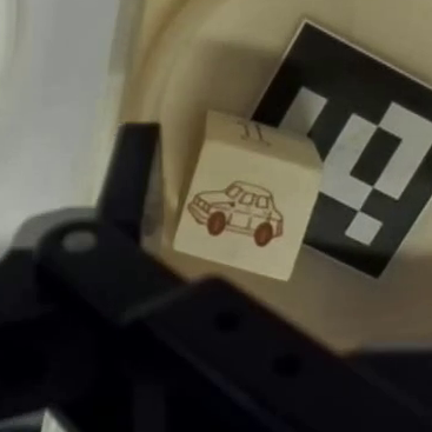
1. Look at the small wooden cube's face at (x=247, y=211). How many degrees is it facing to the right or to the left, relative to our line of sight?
1° left.
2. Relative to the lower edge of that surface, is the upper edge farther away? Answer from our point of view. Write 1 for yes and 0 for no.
0
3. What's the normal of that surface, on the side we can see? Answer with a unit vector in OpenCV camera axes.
x=-0.05, y=0.39, z=-0.92
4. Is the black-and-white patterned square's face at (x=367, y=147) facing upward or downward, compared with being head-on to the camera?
Down.
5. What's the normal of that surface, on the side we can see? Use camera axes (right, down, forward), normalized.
x=0.01, y=0.42, z=-0.91
